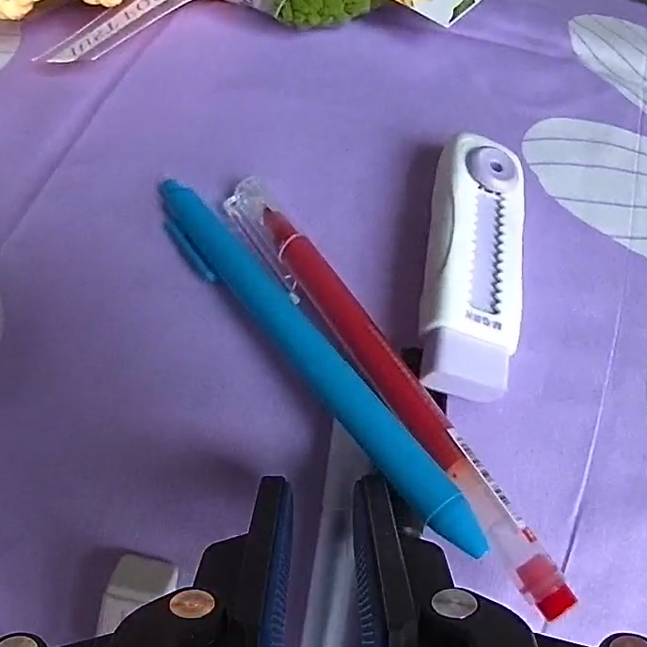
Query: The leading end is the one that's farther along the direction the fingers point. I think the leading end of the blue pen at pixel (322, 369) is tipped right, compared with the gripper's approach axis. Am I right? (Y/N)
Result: N
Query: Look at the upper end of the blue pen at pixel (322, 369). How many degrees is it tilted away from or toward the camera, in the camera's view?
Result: away by 31°
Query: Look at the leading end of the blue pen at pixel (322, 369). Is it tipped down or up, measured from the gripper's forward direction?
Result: up
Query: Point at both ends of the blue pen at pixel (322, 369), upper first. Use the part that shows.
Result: (162, 182) and (485, 553)
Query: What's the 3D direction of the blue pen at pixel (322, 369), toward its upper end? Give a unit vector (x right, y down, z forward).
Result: [-0.59, -0.64, 0.48]
